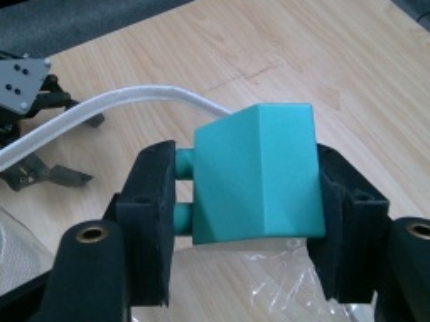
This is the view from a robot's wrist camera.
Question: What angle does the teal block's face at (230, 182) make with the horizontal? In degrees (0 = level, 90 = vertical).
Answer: 43 deg

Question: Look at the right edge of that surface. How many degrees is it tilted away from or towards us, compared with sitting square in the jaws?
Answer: 44 deg towards us

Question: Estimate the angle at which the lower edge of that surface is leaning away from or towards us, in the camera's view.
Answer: 11 deg towards us

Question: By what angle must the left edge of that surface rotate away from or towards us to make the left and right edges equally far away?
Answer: turn it 40 deg towards us

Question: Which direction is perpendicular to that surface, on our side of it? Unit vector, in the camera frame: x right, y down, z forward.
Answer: (-0.67, -0.19, -0.72)

